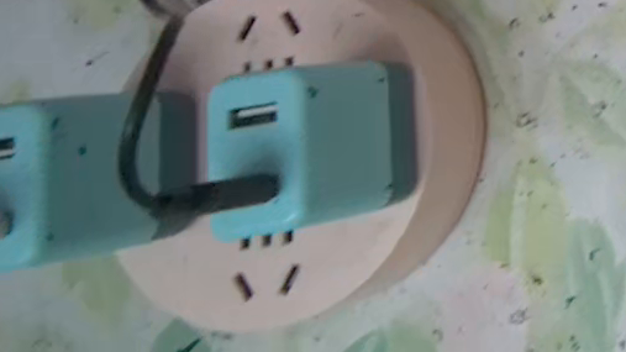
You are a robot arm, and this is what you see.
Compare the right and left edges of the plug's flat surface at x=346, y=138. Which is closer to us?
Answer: the left edge
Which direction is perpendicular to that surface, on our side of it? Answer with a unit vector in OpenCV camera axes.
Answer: x=0.77, y=-0.09, z=-0.63
